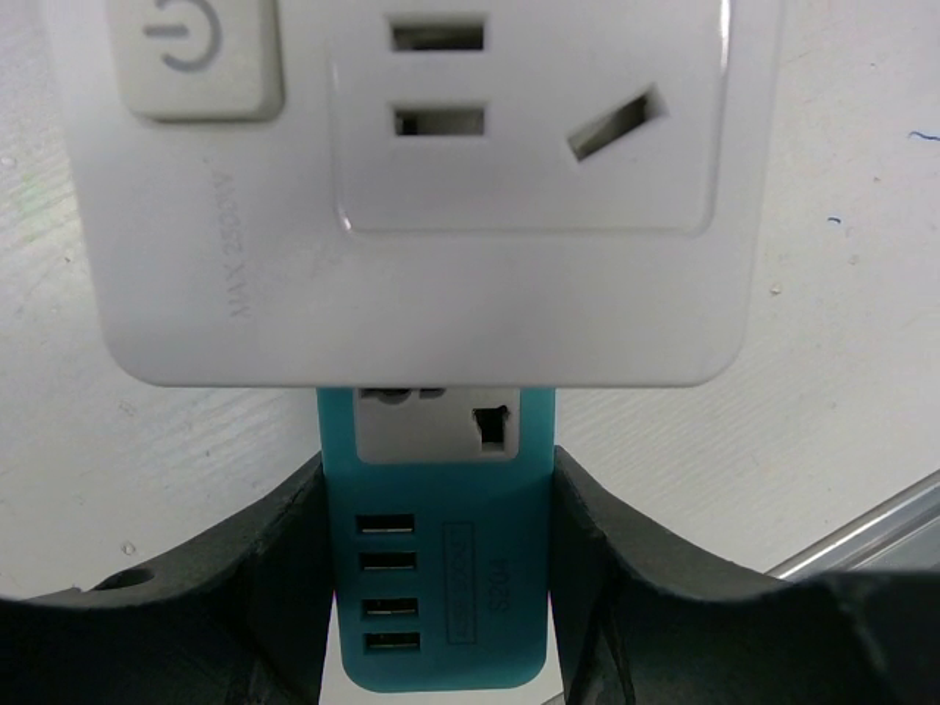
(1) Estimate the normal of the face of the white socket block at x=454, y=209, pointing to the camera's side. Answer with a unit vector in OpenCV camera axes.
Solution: (0.01, 0.27, -0.96)
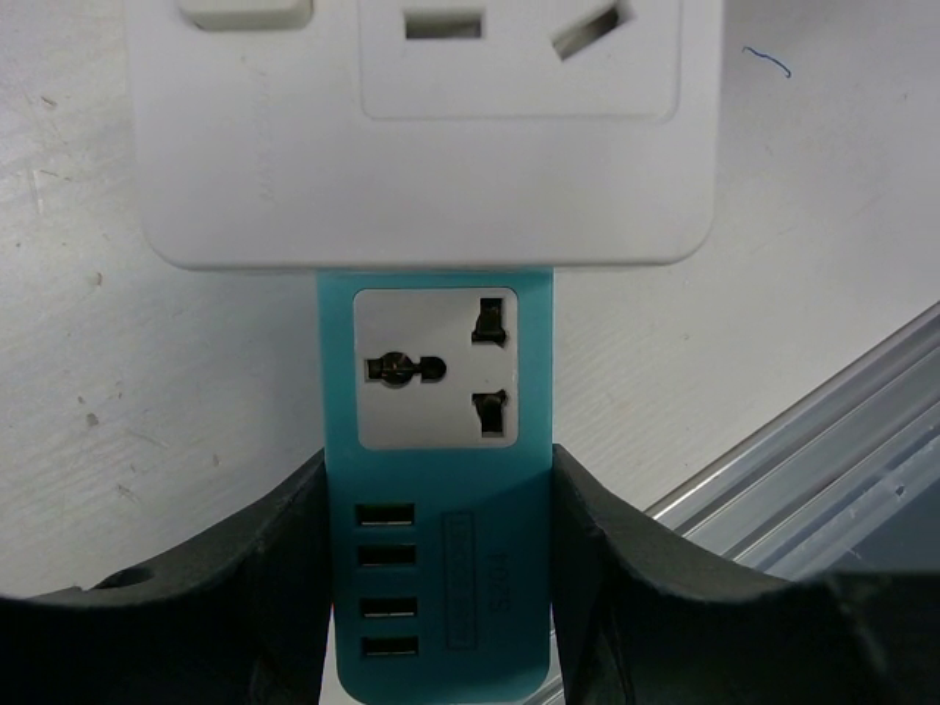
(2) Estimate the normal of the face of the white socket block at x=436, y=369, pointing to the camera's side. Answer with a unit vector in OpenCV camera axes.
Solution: (0.07, 0.14, -0.99)
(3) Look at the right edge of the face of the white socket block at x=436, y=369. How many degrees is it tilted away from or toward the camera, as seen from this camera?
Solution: away by 1°
